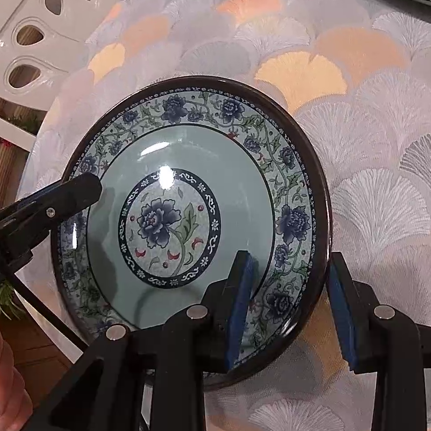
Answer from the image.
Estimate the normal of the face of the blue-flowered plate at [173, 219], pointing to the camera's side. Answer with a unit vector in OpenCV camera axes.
x=-0.35, y=-0.16, z=-0.92

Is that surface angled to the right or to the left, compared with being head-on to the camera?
to the left

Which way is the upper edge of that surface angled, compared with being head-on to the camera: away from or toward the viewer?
away from the viewer

